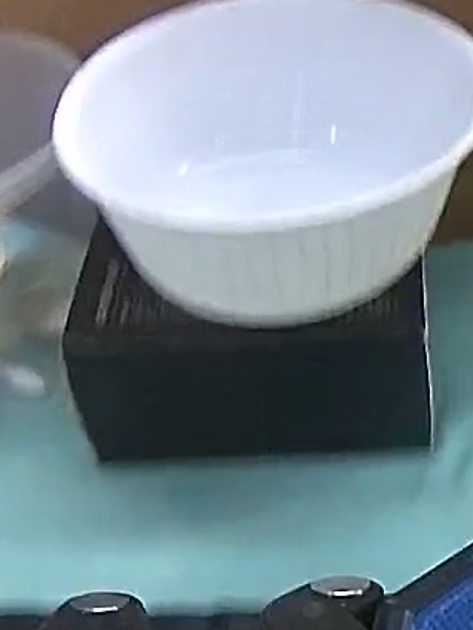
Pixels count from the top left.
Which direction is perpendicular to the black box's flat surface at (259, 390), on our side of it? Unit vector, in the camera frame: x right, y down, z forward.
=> x=-0.13, y=0.62, z=-0.77
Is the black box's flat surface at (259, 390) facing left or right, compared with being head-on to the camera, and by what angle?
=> 8 degrees left
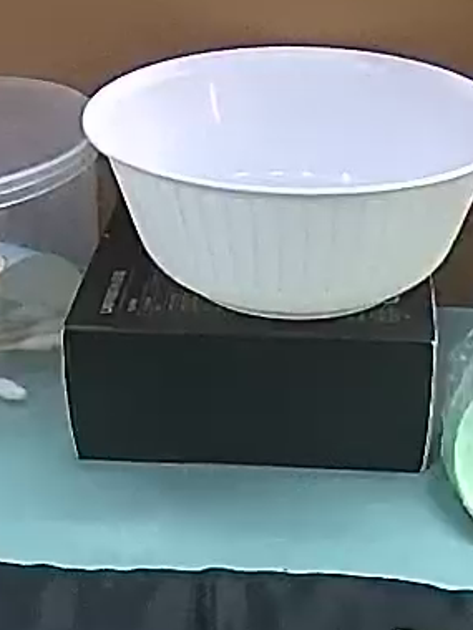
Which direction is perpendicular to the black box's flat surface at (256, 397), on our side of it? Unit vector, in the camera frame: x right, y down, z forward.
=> x=-0.10, y=0.42, z=-0.90
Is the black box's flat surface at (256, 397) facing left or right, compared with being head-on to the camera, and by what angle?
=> 6 degrees left
